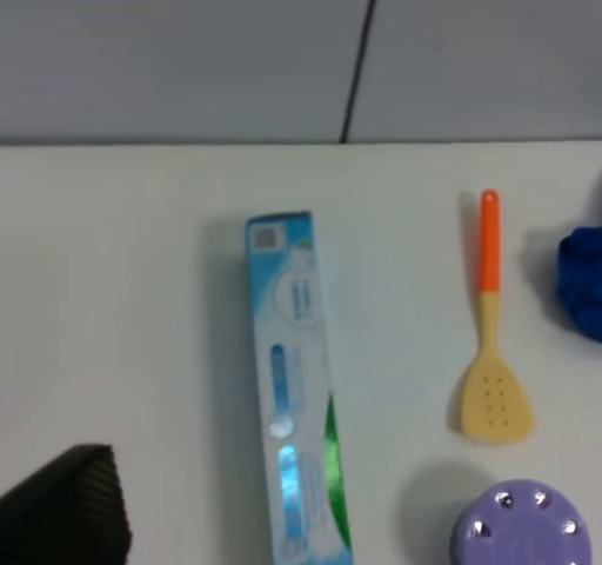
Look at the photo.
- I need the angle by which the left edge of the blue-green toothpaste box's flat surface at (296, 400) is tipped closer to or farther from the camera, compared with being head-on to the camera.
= 3 degrees closer to the camera
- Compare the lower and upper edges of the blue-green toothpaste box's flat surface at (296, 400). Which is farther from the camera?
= the upper edge
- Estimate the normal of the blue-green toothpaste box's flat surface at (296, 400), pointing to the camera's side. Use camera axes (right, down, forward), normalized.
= x=0.06, y=-0.32, z=-0.95
